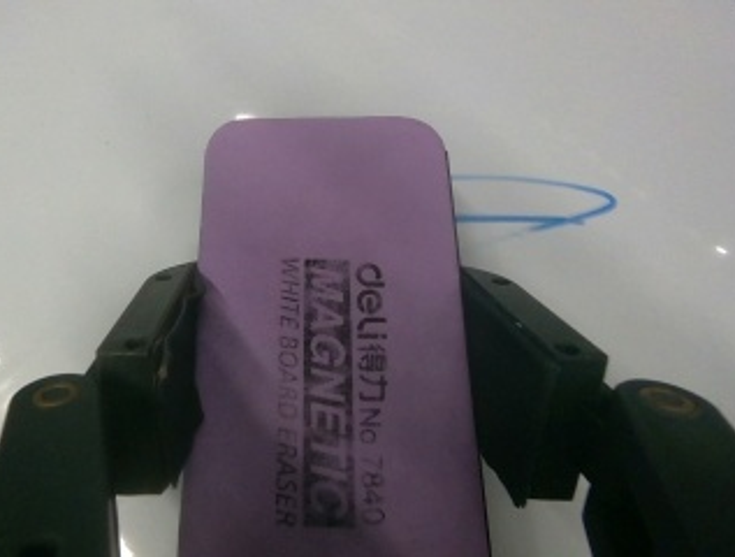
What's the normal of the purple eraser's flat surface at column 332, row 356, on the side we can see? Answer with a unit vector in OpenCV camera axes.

x=0.11, y=-0.28, z=-0.95

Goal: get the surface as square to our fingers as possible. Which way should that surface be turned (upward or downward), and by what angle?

turn it downward by 34 degrees

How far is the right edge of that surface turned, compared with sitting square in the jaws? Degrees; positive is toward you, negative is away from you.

4

